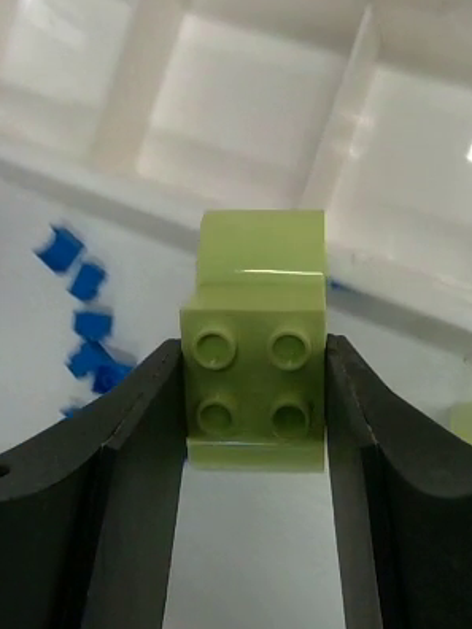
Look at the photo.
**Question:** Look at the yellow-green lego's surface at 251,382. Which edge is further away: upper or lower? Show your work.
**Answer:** Normal (right, down, forward): x=-0.11, y=0.20, z=-0.97
Result: lower

